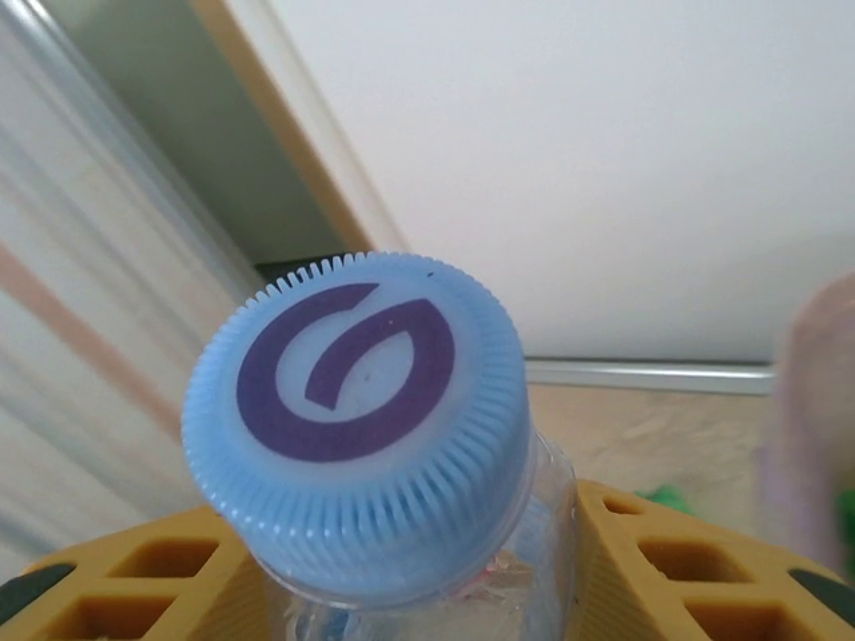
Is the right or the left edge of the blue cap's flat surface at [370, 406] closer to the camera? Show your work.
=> Normal (right, down, forward): (-0.13, -0.63, -0.77)
Result: Right
